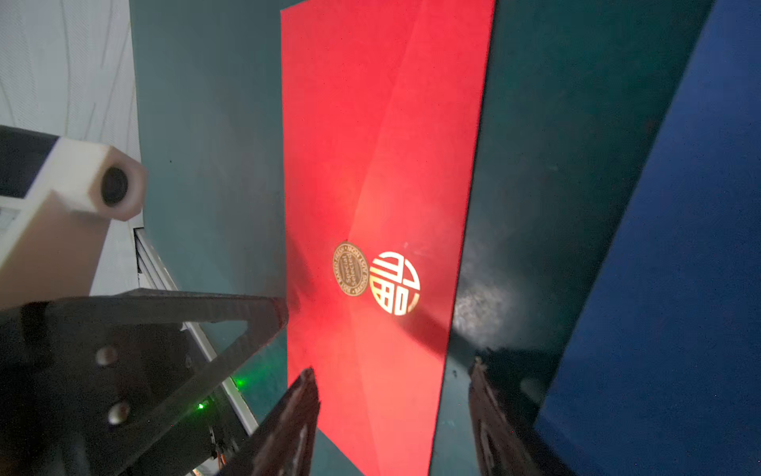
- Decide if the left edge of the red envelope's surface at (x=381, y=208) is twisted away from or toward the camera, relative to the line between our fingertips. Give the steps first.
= Normal (right, down, forward): (-0.62, 0.17, -0.77)
Line between the fingertips: (1.00, 0.01, -0.03)
Result: away
